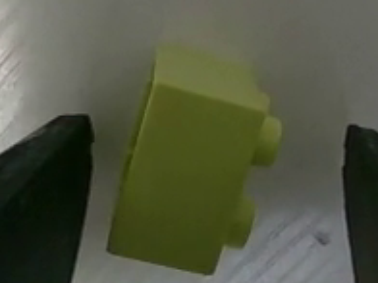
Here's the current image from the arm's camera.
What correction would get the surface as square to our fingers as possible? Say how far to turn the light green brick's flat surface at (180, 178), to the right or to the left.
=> Turn it 6 degrees left
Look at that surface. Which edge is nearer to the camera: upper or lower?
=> Upper
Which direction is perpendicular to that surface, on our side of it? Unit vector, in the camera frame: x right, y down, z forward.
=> x=0.00, y=0.34, z=-0.94
